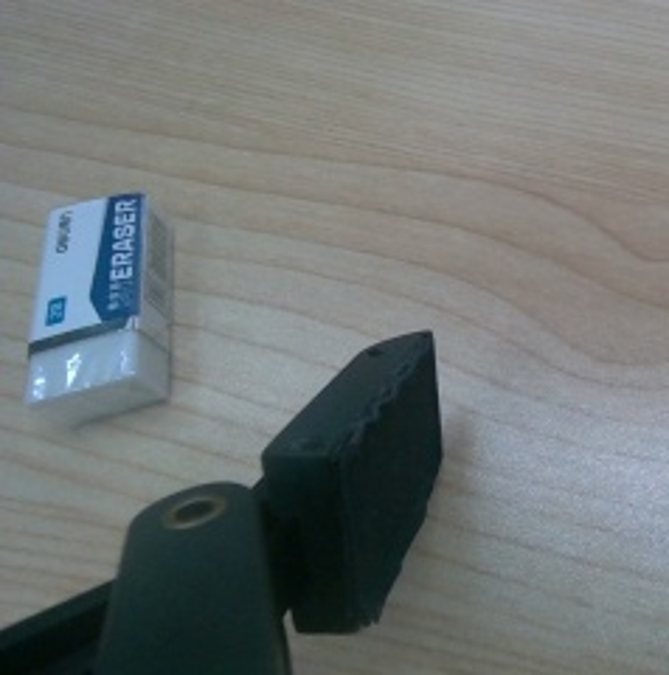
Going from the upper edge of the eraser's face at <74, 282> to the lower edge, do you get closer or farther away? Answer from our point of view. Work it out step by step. Normal (right, down, forward): (-0.30, -0.49, -0.82)
Result: closer
